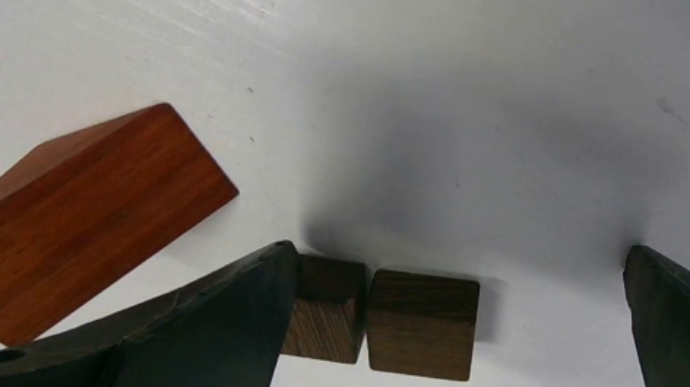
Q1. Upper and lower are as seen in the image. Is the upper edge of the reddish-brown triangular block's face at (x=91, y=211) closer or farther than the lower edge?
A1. closer

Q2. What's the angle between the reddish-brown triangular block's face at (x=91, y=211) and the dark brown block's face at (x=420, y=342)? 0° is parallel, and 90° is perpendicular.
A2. 44 degrees

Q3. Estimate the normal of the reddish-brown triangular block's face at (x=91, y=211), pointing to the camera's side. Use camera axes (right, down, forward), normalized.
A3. x=0.35, y=0.21, z=-0.91

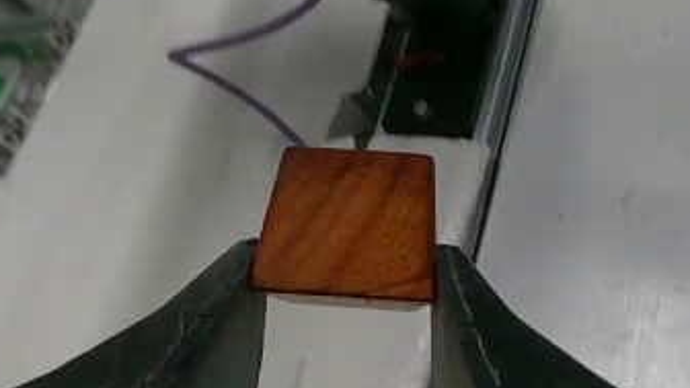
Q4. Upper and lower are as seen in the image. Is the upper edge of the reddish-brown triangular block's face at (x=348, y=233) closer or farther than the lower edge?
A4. farther

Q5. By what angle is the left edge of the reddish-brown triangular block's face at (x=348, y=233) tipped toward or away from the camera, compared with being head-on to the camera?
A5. away by 1 degree

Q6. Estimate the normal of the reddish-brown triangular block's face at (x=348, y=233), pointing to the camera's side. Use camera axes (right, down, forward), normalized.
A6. x=-0.01, y=-0.80, z=-0.60

